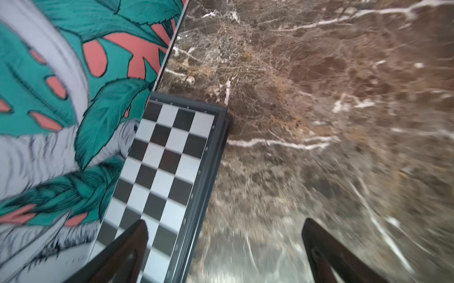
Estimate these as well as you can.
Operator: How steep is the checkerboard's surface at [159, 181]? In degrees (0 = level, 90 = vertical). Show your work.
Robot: Normal (right, down, forward): x=-0.21, y=-0.21, z=-0.96
Up: x=-0.24, y=-0.20, z=-0.95
Result: 1°.
